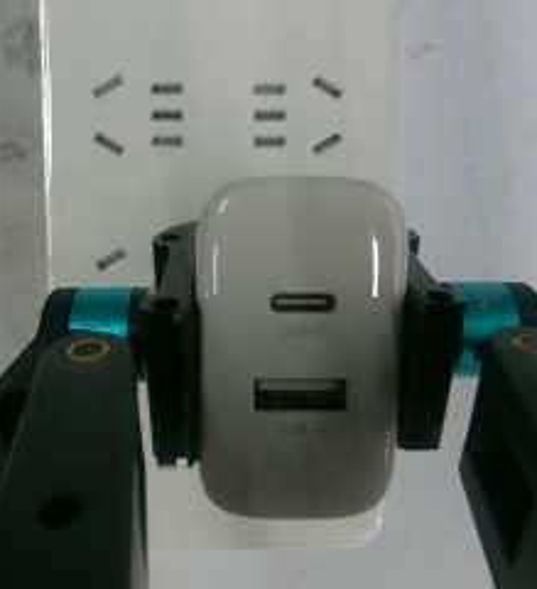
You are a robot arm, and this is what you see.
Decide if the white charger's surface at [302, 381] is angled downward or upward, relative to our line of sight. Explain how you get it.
Normal (right, down, forward): [0.04, 0.15, -0.99]
Result: down

